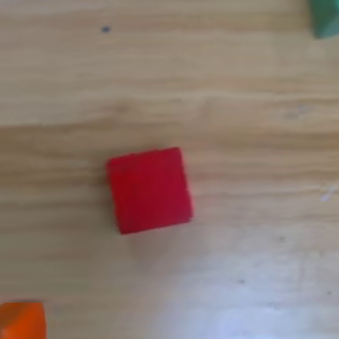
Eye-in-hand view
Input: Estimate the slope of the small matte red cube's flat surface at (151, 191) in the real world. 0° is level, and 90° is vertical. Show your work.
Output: Normal (right, down, forward): [0.02, -0.09, -1.00]
Up: [0.06, -0.12, -0.99]
Result: 3 degrees
